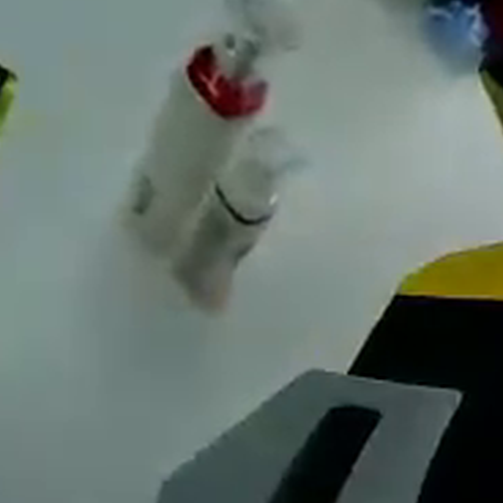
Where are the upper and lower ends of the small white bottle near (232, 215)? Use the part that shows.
(280, 132) and (188, 298)

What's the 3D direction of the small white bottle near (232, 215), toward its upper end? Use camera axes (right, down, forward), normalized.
x=0.40, y=-0.60, z=-0.69

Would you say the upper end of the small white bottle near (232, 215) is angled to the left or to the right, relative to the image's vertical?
right

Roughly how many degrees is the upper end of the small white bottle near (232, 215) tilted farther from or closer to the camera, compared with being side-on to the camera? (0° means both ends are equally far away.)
43 deg closer

